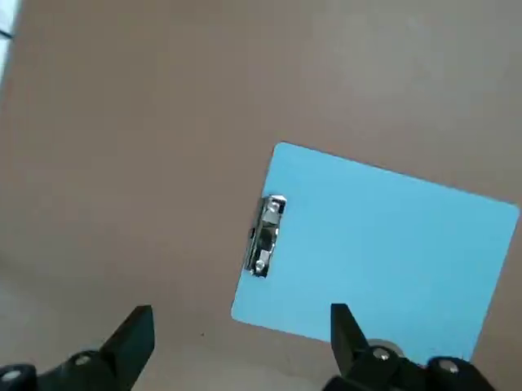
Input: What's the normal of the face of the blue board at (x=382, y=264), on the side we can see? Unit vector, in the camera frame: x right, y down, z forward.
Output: (0.00, 0.07, -1.00)
